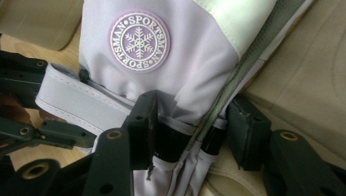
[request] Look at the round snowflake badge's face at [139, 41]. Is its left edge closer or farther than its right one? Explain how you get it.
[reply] Normal (right, down, forward): (-0.18, 0.33, -0.93)
Result: farther
